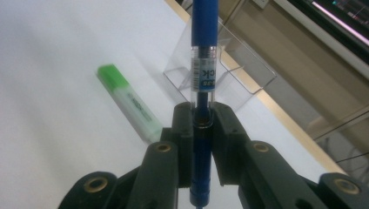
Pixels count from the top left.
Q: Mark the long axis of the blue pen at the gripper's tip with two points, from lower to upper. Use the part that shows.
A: (200, 207) and (206, 0)
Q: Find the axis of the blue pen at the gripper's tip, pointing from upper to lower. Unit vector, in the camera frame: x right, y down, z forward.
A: x=0.00, y=0.97, z=0.24
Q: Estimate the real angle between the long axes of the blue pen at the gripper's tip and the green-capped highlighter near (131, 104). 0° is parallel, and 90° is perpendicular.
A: 49 degrees
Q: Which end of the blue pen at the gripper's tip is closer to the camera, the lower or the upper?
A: Upper
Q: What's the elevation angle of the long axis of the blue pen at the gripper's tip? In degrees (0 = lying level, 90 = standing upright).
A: 48 degrees
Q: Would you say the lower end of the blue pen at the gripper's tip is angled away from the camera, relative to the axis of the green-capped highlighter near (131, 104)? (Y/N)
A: Y
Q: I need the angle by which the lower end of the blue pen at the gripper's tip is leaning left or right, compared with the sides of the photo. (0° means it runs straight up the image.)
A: Left by 2 degrees
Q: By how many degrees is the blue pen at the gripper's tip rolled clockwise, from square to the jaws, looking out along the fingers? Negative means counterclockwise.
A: 0
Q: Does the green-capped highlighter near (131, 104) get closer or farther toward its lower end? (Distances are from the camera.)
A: Closer
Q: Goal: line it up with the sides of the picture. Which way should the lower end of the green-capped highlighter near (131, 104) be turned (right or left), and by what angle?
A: Turn it left by 37 degrees
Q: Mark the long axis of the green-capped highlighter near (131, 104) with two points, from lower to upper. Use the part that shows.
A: (158, 140) and (102, 66)
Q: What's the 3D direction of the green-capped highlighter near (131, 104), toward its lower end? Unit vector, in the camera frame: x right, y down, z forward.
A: x=0.63, y=0.74, z=-0.25
